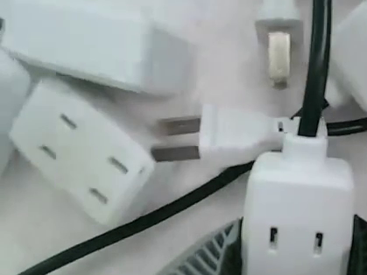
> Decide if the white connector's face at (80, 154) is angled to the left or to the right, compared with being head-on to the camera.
to the left
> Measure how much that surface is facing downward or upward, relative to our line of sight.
5° downward
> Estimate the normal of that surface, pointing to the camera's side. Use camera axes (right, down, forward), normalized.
(-0.42, 0.02, -0.91)
